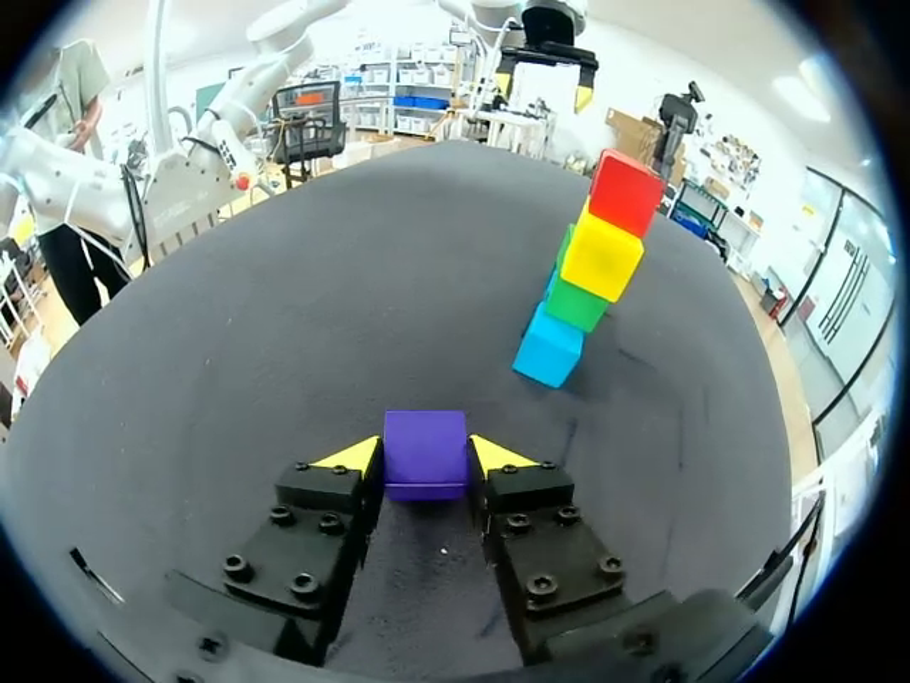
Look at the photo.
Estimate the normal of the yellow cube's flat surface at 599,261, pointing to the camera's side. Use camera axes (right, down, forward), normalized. x=-0.40, y=0.59, z=-0.70
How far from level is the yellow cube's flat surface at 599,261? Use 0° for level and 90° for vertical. 86 degrees.
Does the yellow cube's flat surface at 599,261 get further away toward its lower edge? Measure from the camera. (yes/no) Yes.
